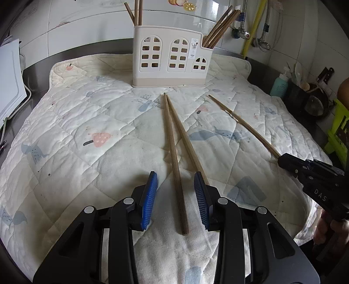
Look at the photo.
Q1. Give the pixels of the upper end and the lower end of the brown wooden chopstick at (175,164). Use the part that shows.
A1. (164,93) and (186,234)

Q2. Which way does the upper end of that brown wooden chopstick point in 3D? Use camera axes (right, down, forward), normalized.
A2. (-0.12, -0.72, 0.68)

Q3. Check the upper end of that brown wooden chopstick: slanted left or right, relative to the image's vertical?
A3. left

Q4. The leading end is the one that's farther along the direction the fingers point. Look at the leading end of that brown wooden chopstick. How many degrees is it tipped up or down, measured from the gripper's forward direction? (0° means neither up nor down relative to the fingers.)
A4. 31 deg up

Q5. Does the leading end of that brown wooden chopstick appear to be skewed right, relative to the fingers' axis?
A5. nope

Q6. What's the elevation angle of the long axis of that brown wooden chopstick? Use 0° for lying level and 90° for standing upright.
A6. 1 deg

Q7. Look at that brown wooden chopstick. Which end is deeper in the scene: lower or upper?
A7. upper

